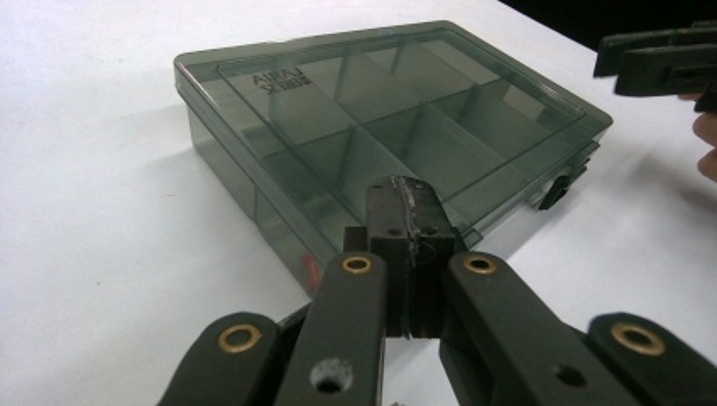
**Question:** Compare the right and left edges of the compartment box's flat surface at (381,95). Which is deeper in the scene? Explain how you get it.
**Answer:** Normal (right, down, forward): x=0.22, y=-0.68, z=-0.70
Result: the right edge

